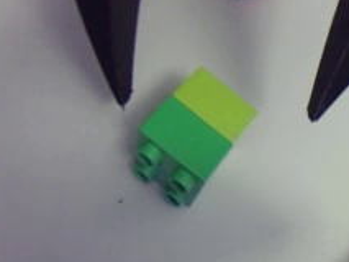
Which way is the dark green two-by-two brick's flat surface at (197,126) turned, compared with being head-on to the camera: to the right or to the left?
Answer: to the right
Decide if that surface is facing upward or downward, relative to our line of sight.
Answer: upward
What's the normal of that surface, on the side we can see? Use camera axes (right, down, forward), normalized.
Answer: [0.16, -0.46, -0.87]
